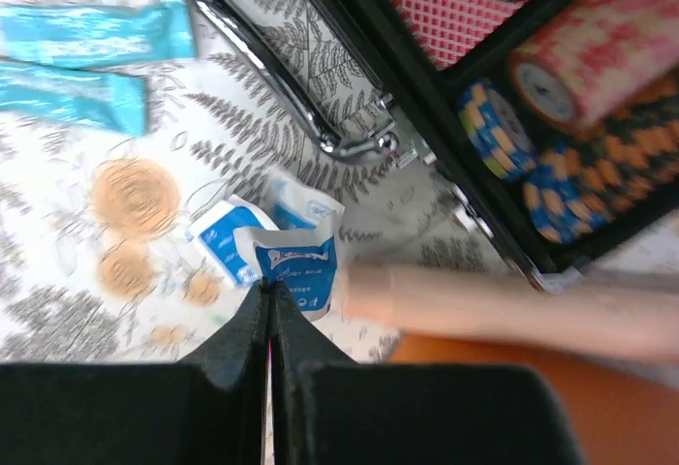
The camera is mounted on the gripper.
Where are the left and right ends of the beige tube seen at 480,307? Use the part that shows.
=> 337,288 and 678,334
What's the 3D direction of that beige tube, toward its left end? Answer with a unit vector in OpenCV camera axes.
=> (-0.98, -0.13, -0.16)
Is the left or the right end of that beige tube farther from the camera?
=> Right.
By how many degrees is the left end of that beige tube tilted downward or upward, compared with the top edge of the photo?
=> 8° up.
